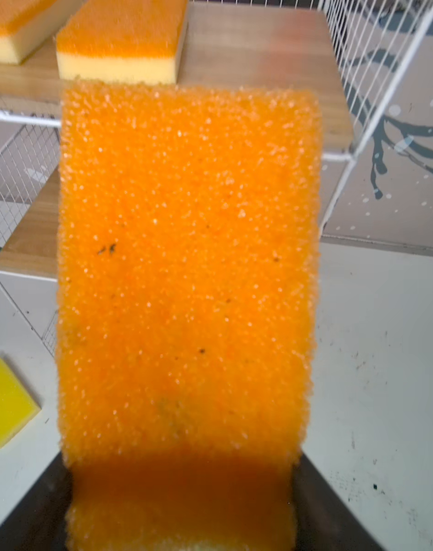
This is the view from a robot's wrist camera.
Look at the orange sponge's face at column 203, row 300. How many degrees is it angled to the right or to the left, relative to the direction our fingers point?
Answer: 2 degrees left
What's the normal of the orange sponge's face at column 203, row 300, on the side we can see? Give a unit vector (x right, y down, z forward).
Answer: x=0.09, y=0.03, z=-1.00
